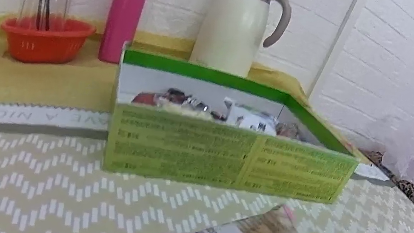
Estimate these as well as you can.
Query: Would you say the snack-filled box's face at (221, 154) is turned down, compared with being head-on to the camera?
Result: Yep
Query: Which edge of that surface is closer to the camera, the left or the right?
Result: Left
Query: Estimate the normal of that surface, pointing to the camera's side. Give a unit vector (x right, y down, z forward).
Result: (0.20, 0.44, -0.88)
